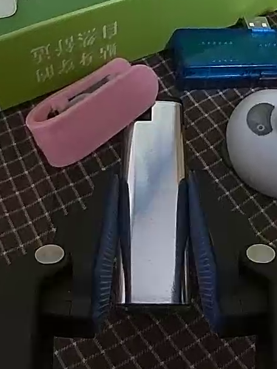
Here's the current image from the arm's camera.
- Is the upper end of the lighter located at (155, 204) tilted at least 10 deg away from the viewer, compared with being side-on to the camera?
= yes
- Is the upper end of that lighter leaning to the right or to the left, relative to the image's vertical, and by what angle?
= 1 deg right
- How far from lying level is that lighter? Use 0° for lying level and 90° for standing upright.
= 1 deg
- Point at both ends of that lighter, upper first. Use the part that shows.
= (156, 98) and (153, 309)
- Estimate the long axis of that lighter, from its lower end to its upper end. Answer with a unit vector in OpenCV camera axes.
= x=0.03, y=-0.93, z=0.36
